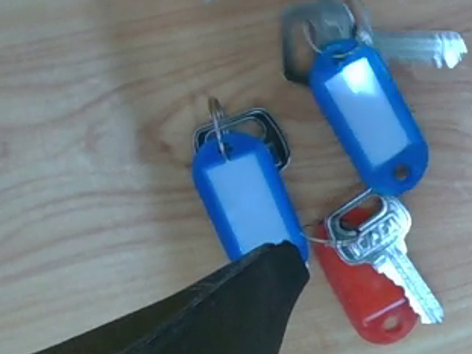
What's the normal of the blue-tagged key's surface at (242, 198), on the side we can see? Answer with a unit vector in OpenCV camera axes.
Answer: x=-0.02, y=0.23, z=-0.97
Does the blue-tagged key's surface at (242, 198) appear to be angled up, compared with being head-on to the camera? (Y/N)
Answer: N
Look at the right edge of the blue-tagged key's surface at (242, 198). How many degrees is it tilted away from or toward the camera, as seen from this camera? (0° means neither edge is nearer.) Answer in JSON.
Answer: {"direction": "toward", "degrees": 1}
